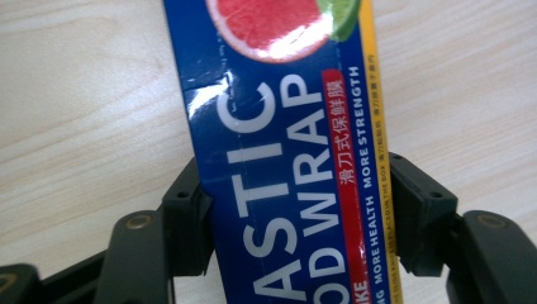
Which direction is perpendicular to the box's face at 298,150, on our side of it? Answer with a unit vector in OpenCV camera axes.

x=0.07, y=0.12, z=-0.99

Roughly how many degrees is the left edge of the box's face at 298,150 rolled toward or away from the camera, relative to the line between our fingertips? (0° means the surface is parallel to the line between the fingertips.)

toward by 4°

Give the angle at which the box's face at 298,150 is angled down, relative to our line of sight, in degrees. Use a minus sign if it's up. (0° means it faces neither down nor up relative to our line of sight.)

6

